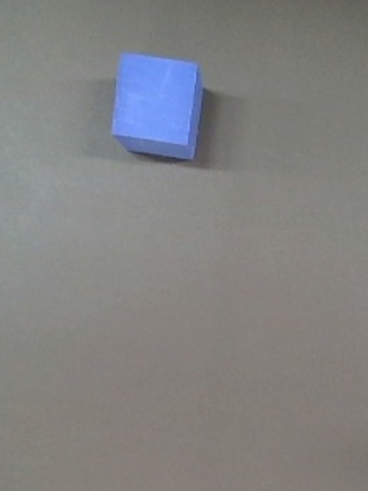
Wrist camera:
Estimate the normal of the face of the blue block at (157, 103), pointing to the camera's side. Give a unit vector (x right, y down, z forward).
x=-0.07, y=0.01, z=-1.00
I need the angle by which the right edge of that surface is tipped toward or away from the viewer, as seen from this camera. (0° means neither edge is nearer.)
6° toward the viewer
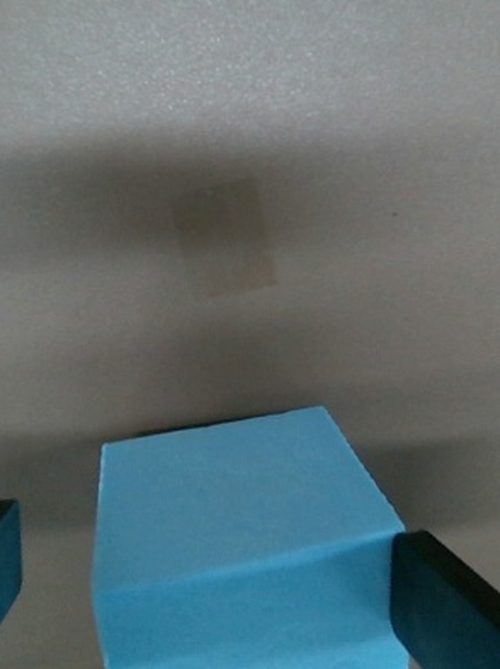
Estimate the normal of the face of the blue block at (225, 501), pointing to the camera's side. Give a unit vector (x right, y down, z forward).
x=-0.10, y=-0.91, z=-0.39
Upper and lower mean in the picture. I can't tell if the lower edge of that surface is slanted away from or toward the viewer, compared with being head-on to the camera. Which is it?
toward the viewer
